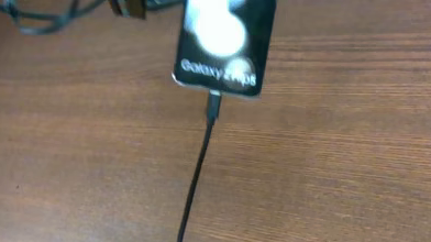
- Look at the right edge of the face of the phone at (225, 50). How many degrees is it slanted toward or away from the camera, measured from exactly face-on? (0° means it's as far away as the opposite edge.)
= 2° toward the camera
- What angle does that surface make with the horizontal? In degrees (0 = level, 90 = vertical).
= 35°
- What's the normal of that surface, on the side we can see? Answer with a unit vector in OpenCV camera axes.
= [-0.06, -0.03, -1.00]
